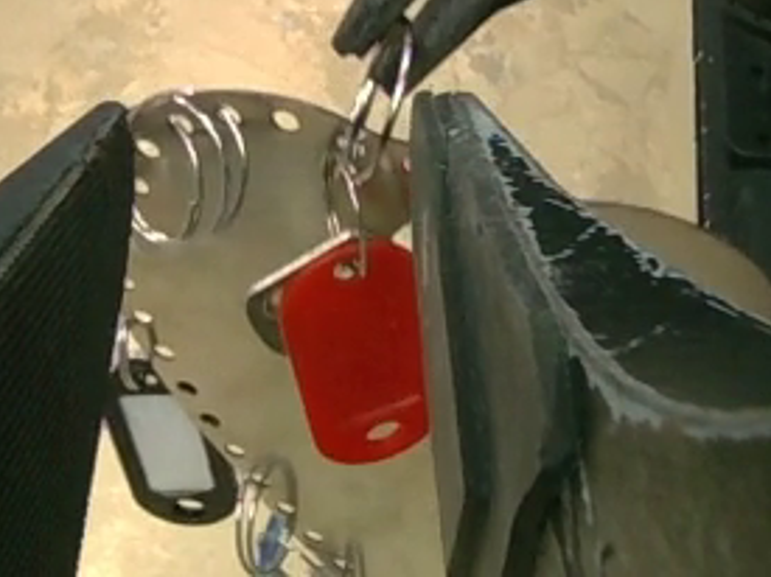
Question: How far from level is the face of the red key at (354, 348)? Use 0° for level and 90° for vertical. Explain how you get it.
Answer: Normal (right, down, forward): (0.11, 0.48, -0.87)
Up: (-0.14, -0.58, -0.80)
Result: 66°

